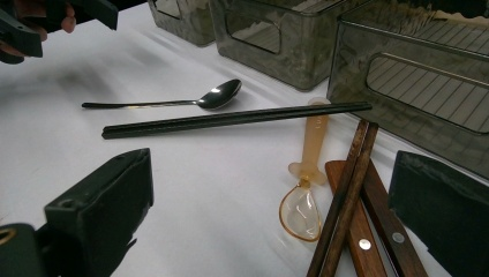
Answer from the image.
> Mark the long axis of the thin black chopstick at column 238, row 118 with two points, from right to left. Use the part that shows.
column 371, row 104 and column 102, row 133
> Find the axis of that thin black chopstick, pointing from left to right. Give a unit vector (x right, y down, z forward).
x=0.98, y=-0.09, z=-0.17
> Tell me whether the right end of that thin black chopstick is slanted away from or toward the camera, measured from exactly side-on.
Toward the camera.
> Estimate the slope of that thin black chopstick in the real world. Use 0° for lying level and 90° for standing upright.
4 degrees.
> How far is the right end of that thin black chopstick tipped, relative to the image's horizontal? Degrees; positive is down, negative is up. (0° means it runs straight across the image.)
-6
